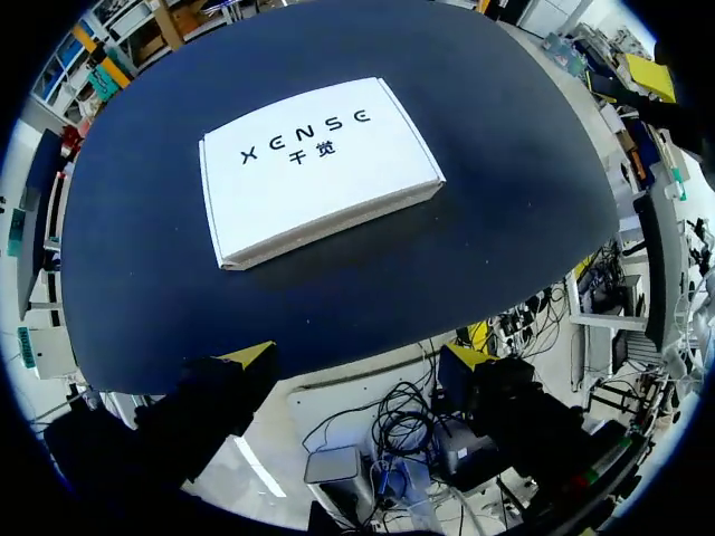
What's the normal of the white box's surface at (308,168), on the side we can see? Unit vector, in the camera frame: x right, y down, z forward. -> (0.03, -0.08, -1.00)
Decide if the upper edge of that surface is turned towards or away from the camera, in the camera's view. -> away from the camera
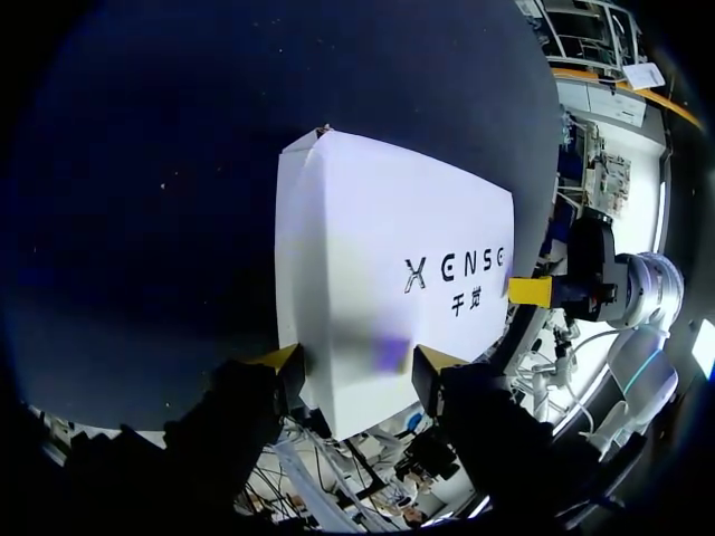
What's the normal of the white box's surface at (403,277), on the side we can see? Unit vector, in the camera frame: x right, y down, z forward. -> (0.57, 0.16, -0.81)
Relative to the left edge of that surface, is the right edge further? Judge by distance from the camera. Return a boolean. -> true
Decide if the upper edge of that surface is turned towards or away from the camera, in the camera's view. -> towards the camera
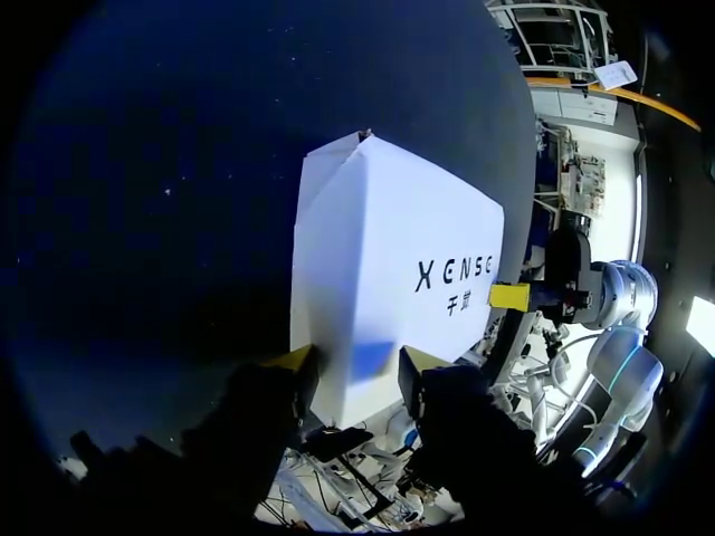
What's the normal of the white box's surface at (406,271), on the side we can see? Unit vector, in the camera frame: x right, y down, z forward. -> (0.65, 0.23, -0.73)
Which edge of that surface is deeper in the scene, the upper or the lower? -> the lower edge
